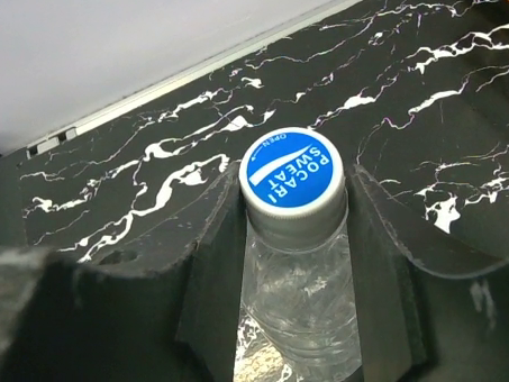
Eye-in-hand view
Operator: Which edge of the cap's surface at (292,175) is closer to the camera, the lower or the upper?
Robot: lower
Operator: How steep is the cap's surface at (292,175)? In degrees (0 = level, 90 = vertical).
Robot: 3°
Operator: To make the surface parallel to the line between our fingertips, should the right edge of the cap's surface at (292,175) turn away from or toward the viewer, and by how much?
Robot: turn it 5° away from the viewer
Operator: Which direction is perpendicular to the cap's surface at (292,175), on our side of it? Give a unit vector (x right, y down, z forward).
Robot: (-0.18, -0.42, -0.89)
